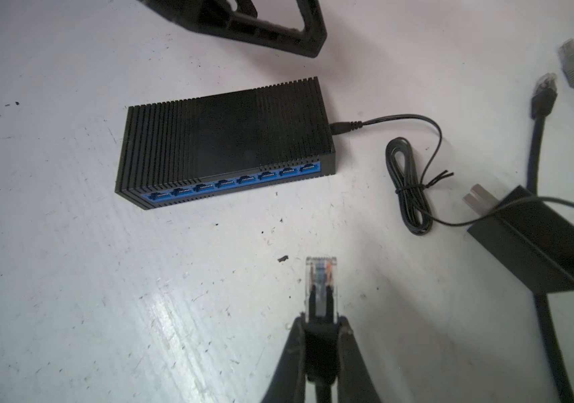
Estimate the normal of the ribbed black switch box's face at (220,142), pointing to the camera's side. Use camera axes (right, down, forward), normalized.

x=-0.15, y=-0.37, z=-0.92

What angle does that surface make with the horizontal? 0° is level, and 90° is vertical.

1 degree

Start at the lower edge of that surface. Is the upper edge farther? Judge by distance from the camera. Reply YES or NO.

YES

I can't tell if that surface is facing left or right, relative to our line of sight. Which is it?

Left

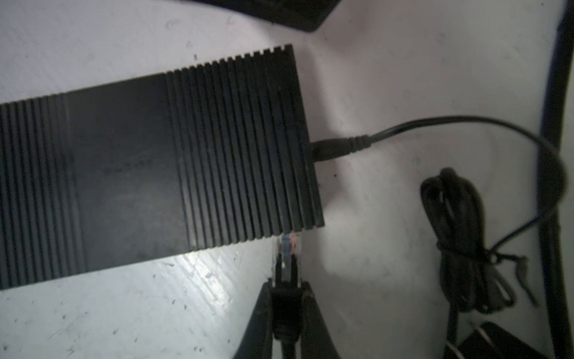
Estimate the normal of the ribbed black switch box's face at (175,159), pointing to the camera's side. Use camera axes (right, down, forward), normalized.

x=-0.04, y=-0.04, z=-1.00

